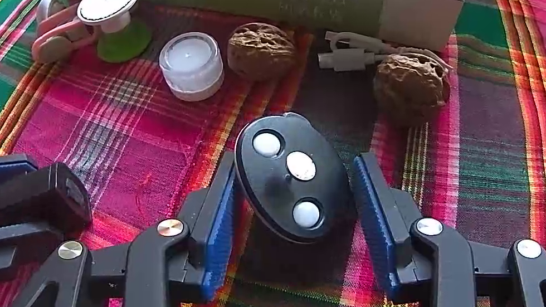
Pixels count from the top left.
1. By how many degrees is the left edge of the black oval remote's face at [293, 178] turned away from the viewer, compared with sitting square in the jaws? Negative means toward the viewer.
-24
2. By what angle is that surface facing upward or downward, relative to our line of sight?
upward by 24 degrees
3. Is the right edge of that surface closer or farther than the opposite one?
farther
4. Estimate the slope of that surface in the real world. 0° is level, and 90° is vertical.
24 degrees
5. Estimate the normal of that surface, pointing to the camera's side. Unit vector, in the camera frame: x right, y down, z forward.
(0.36, -0.43, -0.83)
